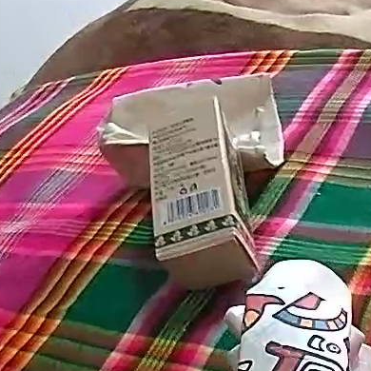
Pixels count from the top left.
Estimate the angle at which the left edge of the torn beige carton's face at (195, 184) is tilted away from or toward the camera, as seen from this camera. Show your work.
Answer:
Normal (right, down, forward): [-0.35, -0.54, -0.76]
Result: 24 degrees away
